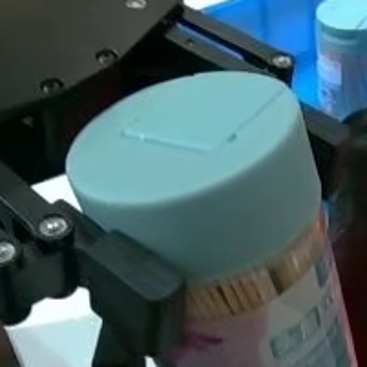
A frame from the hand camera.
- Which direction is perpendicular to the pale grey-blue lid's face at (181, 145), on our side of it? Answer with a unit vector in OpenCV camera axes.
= (-0.30, -0.75, -0.59)
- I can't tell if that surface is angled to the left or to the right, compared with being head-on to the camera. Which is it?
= To the left.
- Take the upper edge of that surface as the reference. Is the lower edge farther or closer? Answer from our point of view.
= Closer.
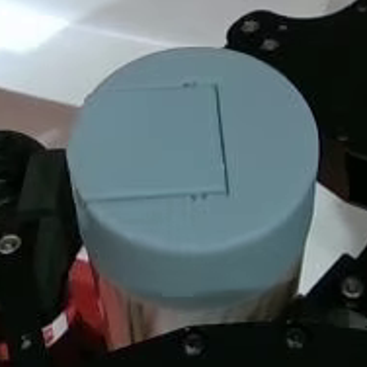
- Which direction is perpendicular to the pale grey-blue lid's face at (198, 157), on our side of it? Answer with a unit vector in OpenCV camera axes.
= (-0.08, -0.58, -0.81)
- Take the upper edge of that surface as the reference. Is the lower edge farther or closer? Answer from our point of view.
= Closer.
